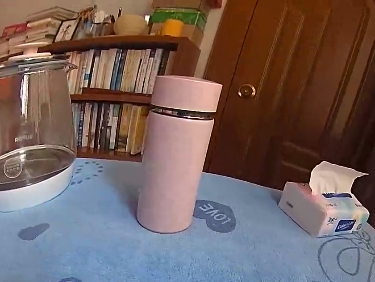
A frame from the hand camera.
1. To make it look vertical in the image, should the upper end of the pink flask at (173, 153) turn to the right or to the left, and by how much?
Turn it left by 9 degrees.
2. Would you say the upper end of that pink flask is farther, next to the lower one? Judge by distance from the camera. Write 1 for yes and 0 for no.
0
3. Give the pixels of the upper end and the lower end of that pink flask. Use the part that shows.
(187, 76) and (164, 232)
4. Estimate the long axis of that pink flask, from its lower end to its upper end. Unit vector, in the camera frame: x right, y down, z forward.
[0.15, -0.96, -0.23]
